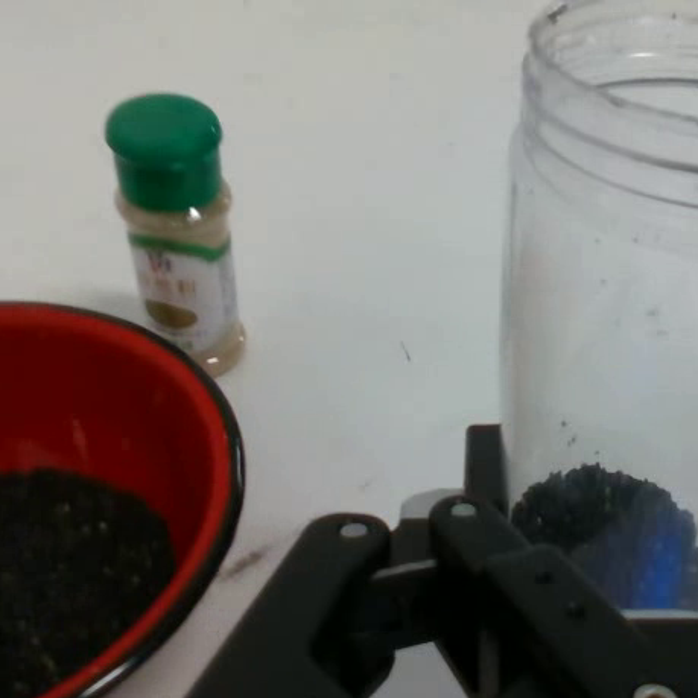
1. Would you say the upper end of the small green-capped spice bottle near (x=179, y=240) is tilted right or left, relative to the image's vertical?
left
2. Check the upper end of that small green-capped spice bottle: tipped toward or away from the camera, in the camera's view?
toward the camera
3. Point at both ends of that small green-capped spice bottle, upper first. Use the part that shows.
(x=148, y=95) and (x=208, y=376)
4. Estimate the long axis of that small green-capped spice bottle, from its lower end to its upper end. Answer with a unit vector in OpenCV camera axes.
[-0.05, -0.76, -0.65]
